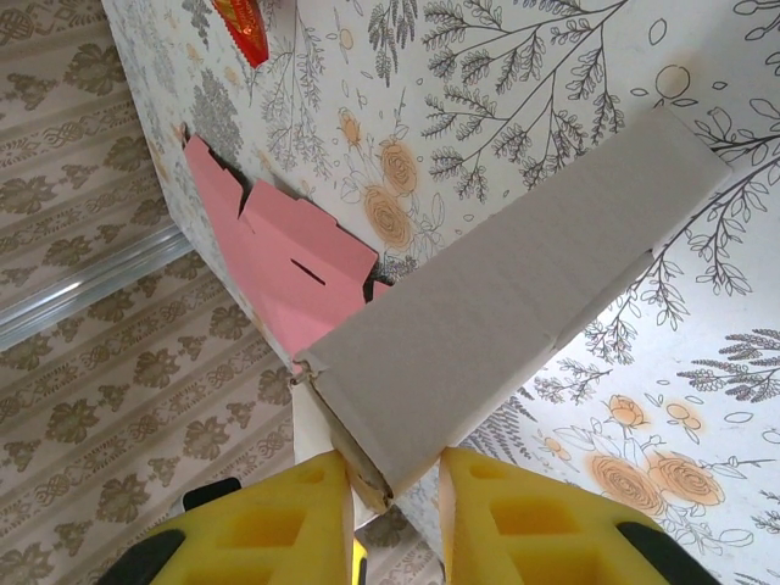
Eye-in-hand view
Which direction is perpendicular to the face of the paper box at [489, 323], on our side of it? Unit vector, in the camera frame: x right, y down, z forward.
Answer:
[0.19, -0.42, -0.89]
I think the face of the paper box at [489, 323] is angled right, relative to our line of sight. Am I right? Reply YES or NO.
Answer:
YES
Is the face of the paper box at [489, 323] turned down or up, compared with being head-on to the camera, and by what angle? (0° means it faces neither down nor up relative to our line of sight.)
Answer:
Up by 23°.
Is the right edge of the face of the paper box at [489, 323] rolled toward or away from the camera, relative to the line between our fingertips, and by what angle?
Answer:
Away from the camera by 12°.
